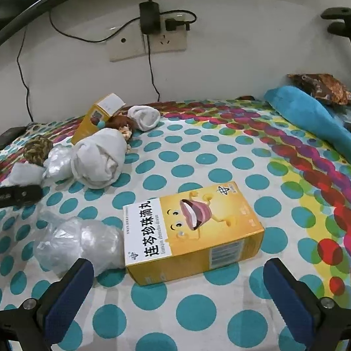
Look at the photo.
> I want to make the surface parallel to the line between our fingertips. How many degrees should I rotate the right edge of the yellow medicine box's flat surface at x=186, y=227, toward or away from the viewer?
Turn it away from the viewer by 6°
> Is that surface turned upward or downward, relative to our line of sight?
Up
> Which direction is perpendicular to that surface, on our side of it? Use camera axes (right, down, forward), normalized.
x=-0.12, y=-0.79, z=-0.61
